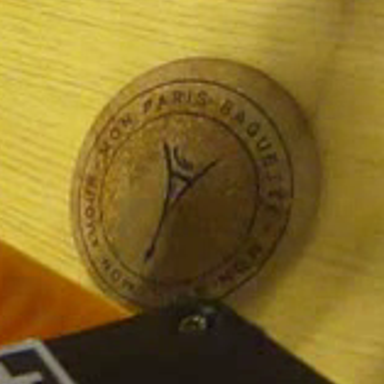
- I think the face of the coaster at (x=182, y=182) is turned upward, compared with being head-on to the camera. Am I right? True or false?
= False.
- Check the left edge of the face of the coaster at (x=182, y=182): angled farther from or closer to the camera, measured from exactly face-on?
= Farther.
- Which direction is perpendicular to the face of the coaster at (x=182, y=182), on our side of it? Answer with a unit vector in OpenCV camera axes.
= [-0.57, 0.17, -0.80]
